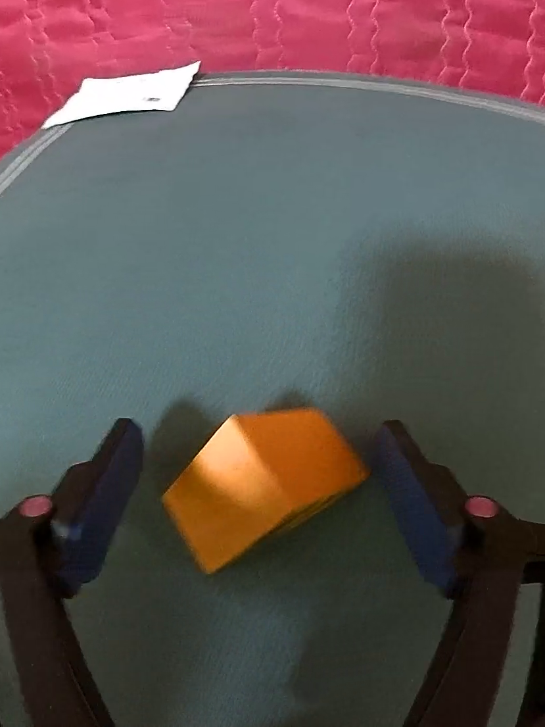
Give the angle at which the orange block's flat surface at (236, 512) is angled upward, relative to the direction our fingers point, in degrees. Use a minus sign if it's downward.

18

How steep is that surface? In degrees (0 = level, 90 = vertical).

44 deg

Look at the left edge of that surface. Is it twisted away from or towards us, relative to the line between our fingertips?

away from us

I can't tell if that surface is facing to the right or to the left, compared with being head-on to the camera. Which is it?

to the left

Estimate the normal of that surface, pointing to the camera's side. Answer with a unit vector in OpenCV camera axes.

[-0.53, 0.05, -0.85]

